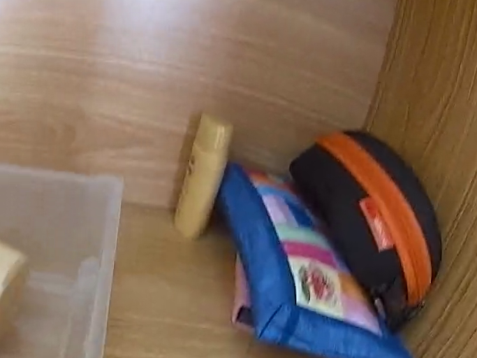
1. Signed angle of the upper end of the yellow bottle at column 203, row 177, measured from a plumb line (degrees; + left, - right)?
0
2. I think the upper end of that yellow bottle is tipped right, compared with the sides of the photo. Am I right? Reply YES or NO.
YES
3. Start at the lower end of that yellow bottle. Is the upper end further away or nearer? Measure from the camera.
Nearer
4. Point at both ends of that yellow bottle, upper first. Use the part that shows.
column 218, row 118 and column 185, row 237
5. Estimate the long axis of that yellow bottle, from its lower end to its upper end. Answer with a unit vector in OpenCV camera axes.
x=0.31, y=-0.89, z=-0.33
